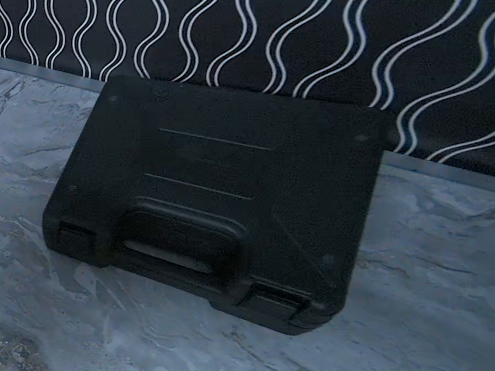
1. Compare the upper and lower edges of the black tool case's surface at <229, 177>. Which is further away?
the upper edge
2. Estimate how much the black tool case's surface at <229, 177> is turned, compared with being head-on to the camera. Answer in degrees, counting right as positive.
18
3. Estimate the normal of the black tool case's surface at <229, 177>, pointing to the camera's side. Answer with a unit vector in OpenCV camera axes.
x=0.28, y=-0.57, z=-0.77
